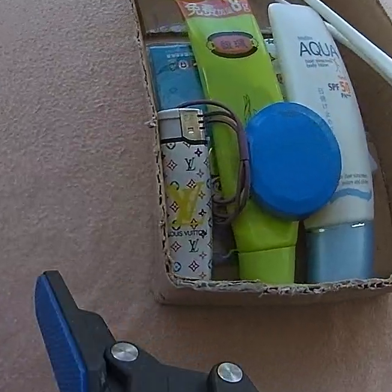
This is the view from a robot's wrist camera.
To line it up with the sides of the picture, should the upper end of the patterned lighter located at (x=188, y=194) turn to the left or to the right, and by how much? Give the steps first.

Ends: upper (x=176, y=108); lower (x=191, y=281)
Result: turn it to the right by 5°

